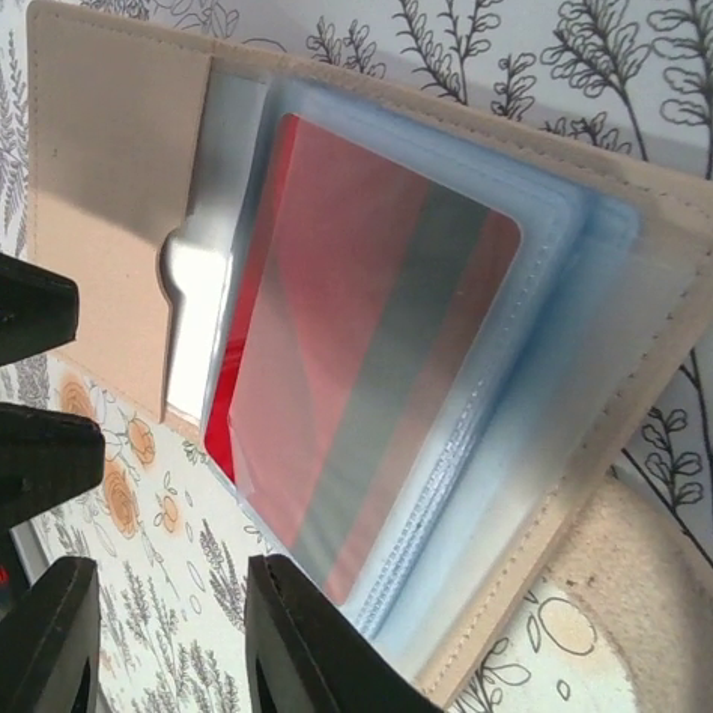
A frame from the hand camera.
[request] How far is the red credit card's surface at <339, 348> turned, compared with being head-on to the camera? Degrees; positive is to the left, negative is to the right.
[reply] 44
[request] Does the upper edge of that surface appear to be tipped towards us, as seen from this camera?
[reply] Yes.
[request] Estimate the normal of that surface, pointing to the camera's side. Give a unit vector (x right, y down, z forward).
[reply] [-0.66, 0.19, -0.72]
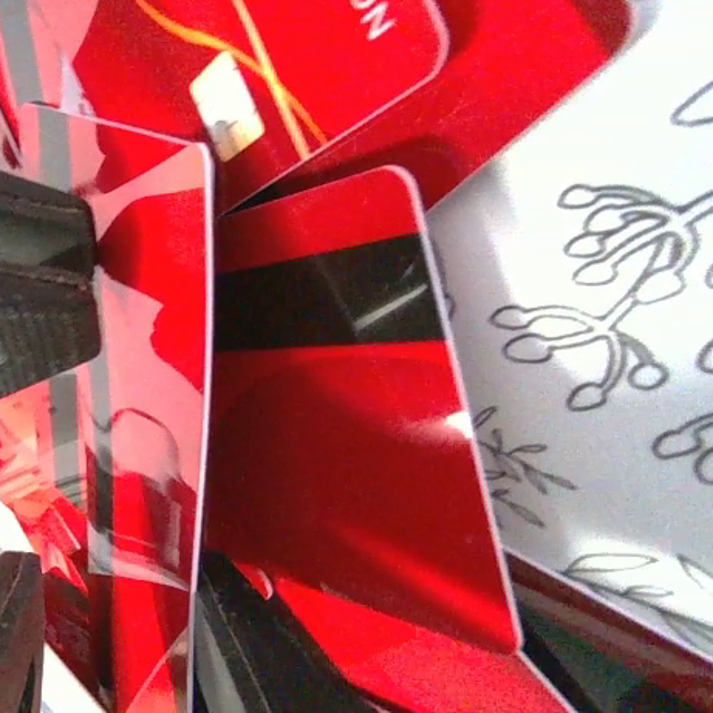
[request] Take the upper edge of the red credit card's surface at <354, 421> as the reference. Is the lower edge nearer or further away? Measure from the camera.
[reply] Further away.
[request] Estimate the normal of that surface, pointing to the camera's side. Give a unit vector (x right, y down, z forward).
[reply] [-0.54, 0.36, -0.76]
